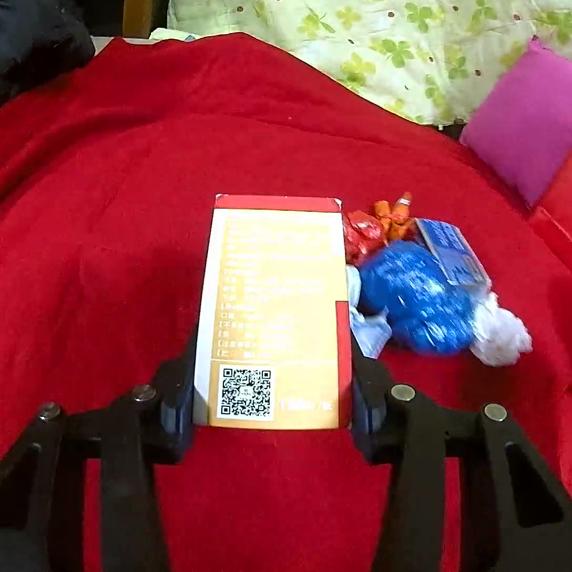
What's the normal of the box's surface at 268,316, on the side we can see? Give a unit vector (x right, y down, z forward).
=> x=0.03, y=-0.35, z=-0.94
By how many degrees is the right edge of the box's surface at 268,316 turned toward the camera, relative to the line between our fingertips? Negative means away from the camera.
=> 2
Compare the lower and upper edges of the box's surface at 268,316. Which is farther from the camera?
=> Upper.
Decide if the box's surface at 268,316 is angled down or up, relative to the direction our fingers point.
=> Up.
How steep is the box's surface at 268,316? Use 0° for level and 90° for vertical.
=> 20°.
